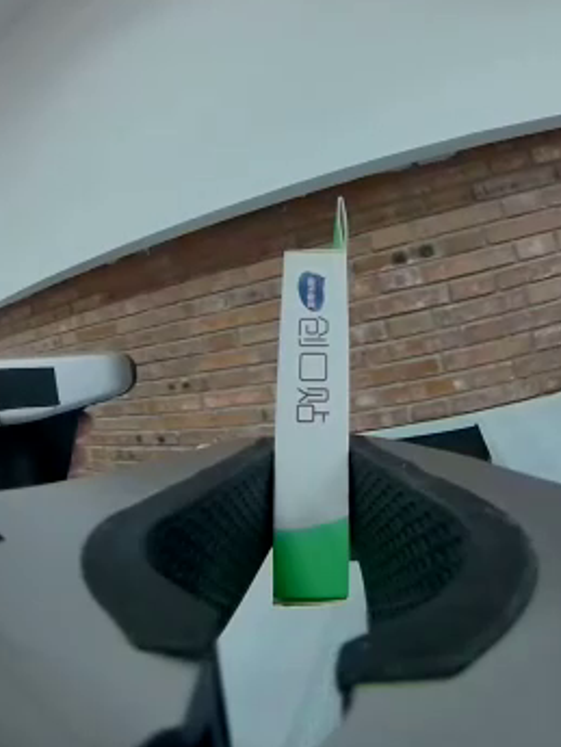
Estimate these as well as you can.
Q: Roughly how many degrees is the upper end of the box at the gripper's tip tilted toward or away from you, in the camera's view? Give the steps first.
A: Ends: upper [318, 201]; lower [307, 604]
Axis, lower to upper (right, down, forward): (0.05, -0.99, 0.11)
Result: 5 degrees away
